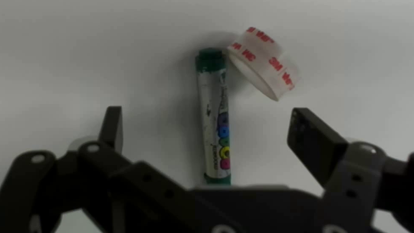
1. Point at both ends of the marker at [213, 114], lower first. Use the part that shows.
[219, 184] and [208, 48]
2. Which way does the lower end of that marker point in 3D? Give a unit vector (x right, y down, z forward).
(0.07, 0.91, 0.41)
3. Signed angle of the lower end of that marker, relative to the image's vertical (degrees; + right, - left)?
5
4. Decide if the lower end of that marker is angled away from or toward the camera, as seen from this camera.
Away
